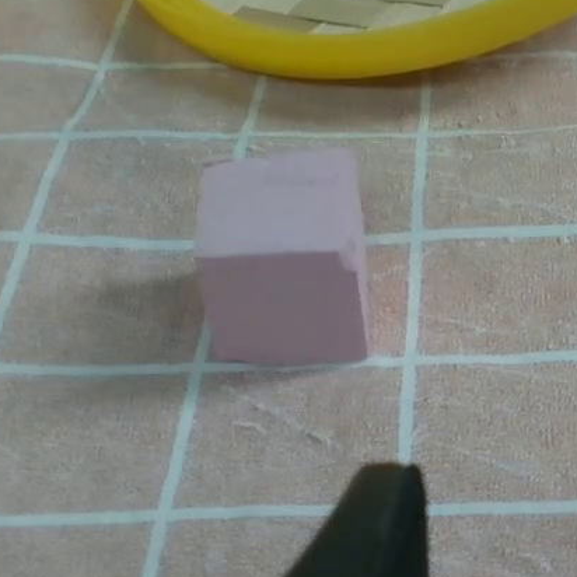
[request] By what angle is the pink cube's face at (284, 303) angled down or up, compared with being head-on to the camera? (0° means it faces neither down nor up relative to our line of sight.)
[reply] 46 degrees down
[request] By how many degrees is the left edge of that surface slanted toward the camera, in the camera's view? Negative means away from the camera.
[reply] -7
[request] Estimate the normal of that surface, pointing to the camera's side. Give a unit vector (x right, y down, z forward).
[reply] x=-0.09, y=0.70, z=-0.71
